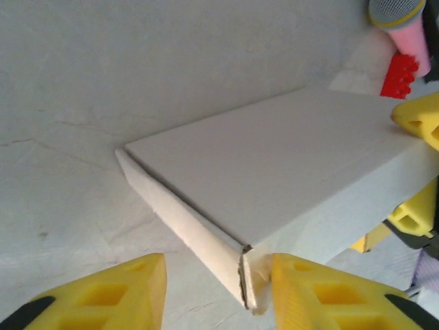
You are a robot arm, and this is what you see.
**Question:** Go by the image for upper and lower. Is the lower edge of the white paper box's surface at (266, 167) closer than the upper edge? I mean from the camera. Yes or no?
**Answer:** Yes.

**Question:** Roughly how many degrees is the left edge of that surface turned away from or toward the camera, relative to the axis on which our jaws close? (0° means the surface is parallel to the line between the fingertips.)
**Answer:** Away from the camera by 5 deg.

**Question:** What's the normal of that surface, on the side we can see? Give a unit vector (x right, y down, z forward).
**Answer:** [-0.09, -0.88, -0.47]

